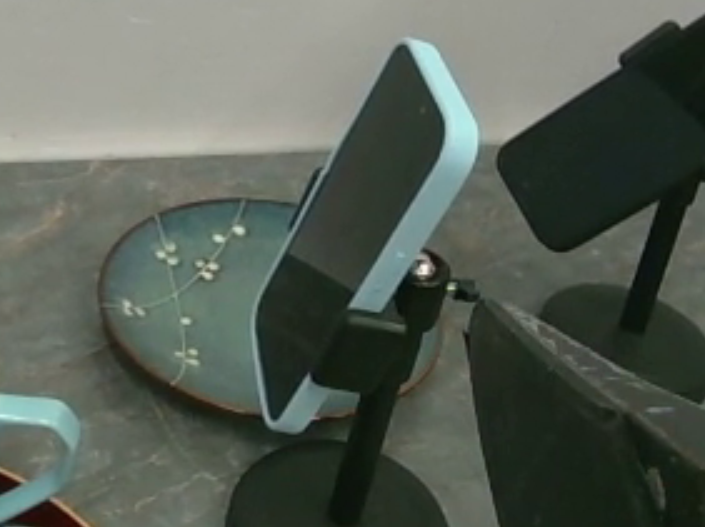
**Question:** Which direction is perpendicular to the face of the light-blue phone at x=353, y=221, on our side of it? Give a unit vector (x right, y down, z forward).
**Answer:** [-0.88, -0.29, -0.37]

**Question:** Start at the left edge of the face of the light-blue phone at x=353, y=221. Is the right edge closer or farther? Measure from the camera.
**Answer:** Closer

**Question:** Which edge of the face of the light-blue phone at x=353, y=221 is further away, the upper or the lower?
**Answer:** The upper edge

